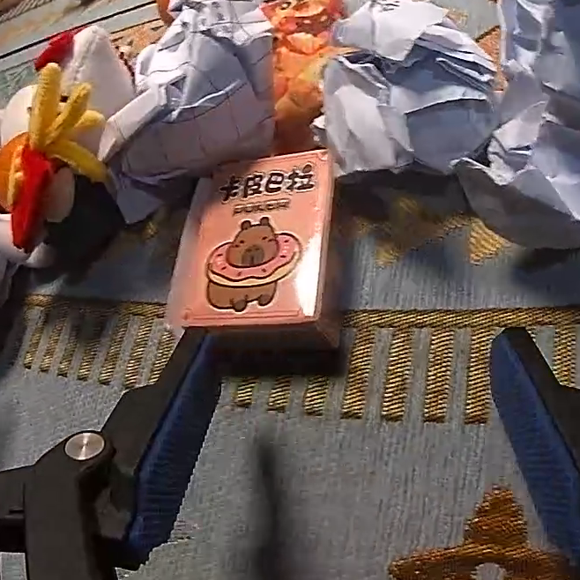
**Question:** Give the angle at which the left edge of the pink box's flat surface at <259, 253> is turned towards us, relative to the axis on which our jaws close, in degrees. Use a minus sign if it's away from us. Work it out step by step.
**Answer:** Normal (right, down, forward): [-0.37, -0.41, -0.83]
Line between the fingertips: [0.99, 0.01, -0.11]
Result: -16

